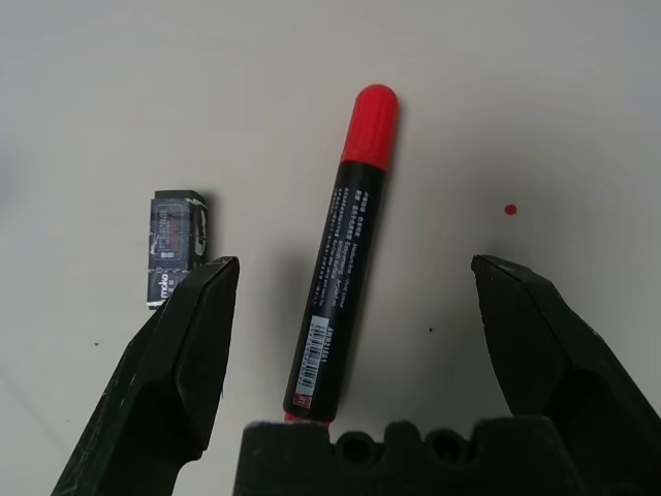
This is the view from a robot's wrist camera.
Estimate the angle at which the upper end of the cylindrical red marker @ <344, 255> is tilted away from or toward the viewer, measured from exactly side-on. 5° away
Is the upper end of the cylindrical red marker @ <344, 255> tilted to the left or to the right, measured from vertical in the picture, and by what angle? 13° right
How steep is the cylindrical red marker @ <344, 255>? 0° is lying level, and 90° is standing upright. 1°
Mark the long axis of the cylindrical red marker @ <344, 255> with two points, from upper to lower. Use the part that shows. <383, 85> and <305, 425>
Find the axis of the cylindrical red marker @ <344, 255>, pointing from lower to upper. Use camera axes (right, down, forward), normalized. (0.23, -0.97, 0.08)
